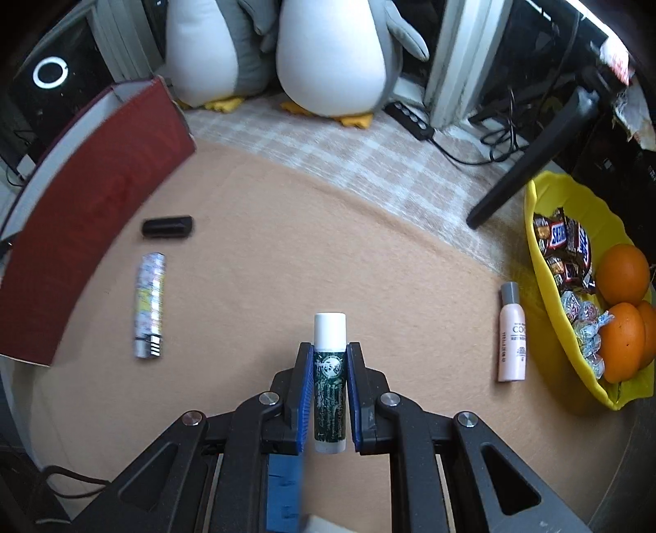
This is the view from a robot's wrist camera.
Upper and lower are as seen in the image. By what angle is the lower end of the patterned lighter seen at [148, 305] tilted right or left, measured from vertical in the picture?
left by 4 degrees
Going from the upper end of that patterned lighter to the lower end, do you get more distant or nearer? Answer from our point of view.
nearer
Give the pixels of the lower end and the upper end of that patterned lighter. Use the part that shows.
[147, 359] and [154, 252]
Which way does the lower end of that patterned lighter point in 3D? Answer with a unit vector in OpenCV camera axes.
(0.12, 0.91, -0.39)
